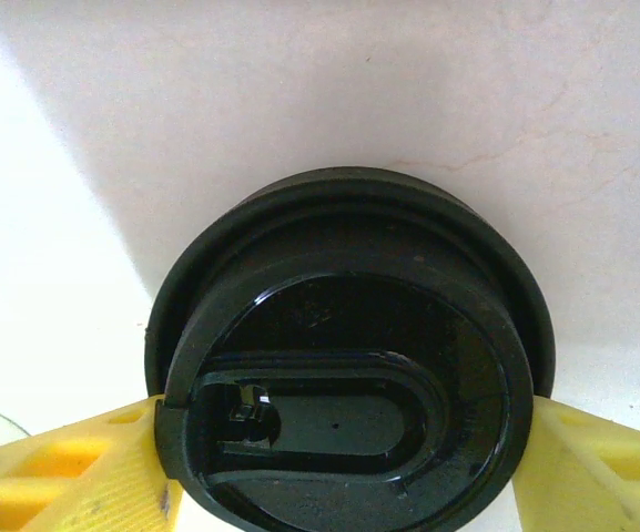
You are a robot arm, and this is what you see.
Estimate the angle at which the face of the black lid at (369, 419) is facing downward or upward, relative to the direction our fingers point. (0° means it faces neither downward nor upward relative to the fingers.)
9 deg up
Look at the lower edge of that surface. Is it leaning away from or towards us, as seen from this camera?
Away
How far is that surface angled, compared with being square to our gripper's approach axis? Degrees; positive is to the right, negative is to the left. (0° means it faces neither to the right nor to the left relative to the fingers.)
-1
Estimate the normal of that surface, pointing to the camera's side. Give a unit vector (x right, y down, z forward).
(-0.08, 0.30, -0.95)
